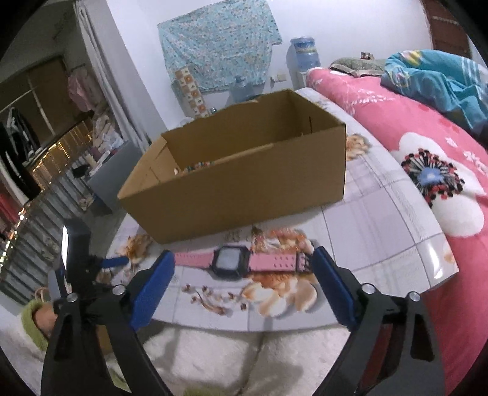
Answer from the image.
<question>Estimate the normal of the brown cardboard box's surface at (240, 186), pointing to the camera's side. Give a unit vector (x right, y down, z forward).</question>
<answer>x=0.07, y=0.70, z=-0.71</answer>
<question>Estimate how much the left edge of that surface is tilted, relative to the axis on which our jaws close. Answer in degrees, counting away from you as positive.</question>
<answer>-3</answer>
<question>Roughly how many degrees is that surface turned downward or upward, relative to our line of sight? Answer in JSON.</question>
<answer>{"direction": "down", "degrees": 41}</answer>
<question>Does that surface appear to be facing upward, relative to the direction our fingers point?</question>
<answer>nope</answer>
